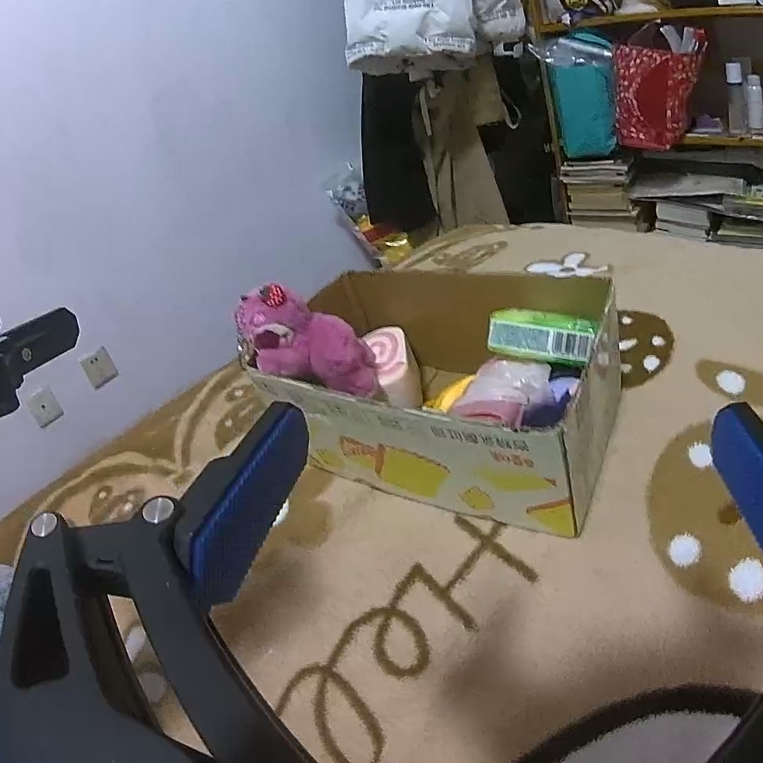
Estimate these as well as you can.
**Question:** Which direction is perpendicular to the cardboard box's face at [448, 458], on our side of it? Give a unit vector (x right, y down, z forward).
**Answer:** [-0.51, 0.68, -0.54]

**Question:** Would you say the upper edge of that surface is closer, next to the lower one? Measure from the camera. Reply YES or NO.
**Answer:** YES

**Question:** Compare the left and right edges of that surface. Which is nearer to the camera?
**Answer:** right

